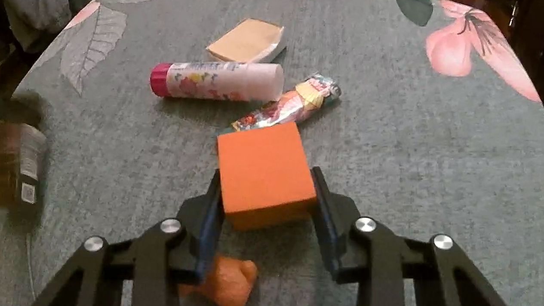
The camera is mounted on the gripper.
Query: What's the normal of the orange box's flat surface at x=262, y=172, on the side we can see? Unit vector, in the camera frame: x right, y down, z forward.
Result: [-0.05, -0.49, -0.87]
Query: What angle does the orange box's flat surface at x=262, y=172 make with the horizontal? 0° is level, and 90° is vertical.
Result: 1°
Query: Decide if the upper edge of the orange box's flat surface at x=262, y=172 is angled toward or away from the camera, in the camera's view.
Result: away
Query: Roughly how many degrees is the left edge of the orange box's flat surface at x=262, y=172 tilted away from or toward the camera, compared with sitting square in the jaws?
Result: 3° away
